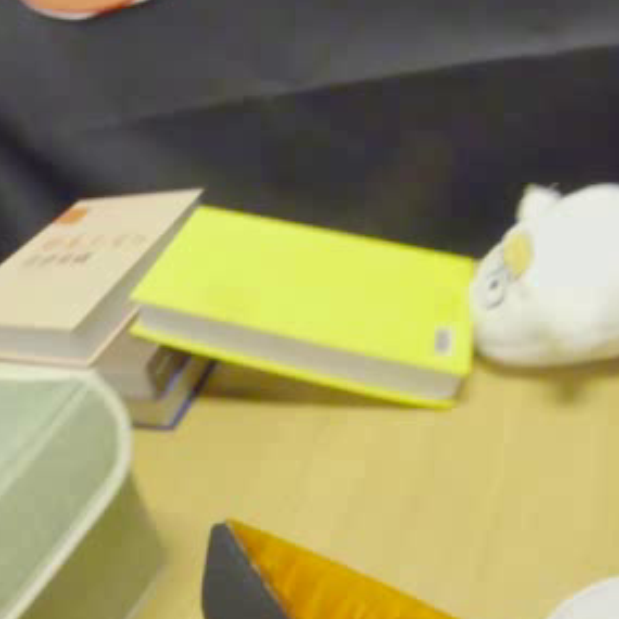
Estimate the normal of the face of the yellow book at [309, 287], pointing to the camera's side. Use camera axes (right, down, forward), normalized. (0.14, -0.76, -0.64)
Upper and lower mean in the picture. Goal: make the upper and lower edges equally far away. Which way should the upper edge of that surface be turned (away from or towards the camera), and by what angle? Turn it towards the camera by 52 degrees
